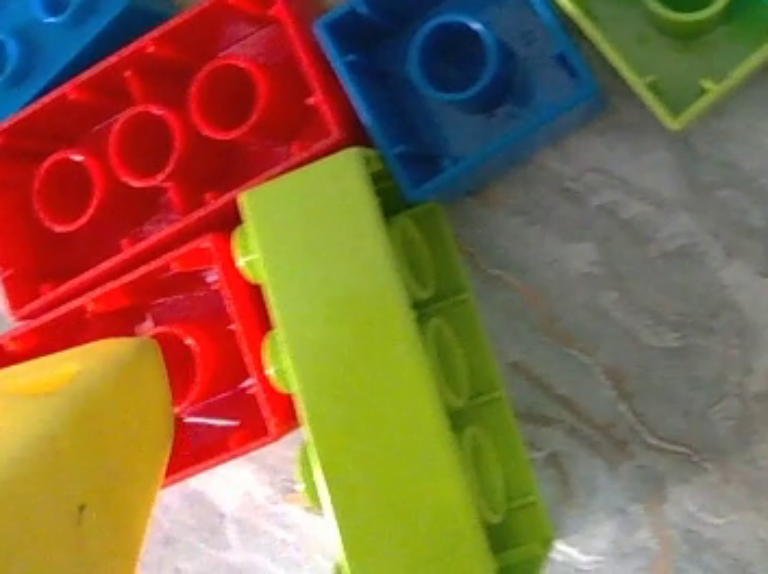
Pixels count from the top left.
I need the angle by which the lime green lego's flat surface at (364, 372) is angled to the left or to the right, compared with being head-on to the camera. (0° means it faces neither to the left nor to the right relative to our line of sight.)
left by 22°
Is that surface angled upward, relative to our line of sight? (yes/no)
no
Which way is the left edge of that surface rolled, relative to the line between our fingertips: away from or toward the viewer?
away
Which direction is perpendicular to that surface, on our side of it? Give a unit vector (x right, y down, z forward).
(-0.35, 0.08, -0.93)
